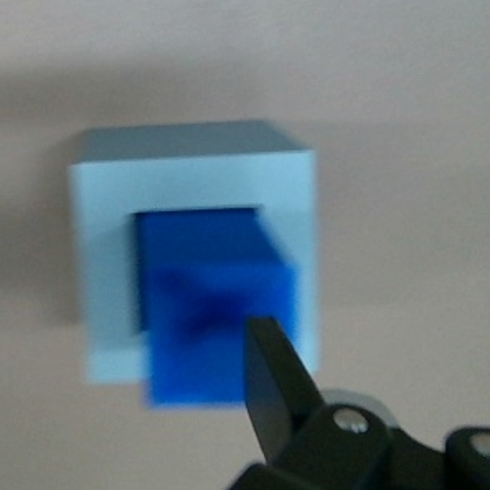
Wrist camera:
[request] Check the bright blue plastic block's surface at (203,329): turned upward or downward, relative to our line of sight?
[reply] Down
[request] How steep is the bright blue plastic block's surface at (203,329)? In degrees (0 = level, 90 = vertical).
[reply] 7°
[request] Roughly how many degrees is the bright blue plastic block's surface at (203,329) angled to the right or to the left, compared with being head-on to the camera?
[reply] Right by 6°
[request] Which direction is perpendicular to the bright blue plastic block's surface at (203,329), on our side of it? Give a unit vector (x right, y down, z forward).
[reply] (0.17, 0.23, -0.96)
